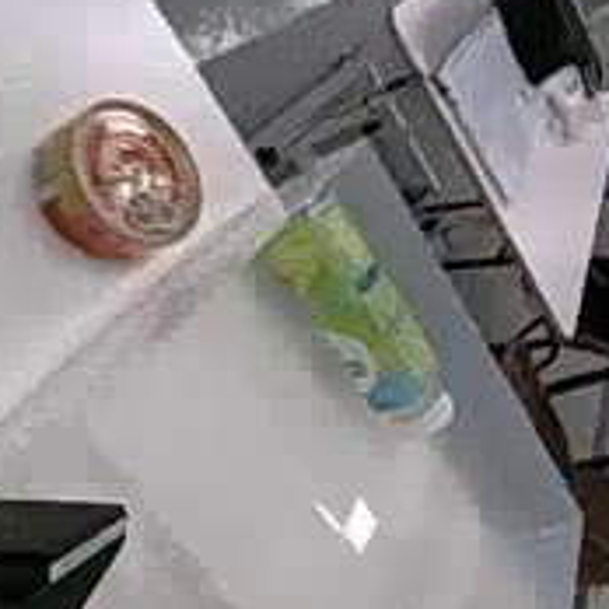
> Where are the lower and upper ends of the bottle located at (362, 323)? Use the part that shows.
(434, 433) and (290, 214)
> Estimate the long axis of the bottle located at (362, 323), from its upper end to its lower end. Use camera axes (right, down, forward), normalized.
x=0.52, y=0.76, z=0.39
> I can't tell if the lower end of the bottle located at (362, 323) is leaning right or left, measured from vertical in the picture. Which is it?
right
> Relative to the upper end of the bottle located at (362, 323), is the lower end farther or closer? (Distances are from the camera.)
farther
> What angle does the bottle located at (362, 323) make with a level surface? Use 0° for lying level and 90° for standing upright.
5°
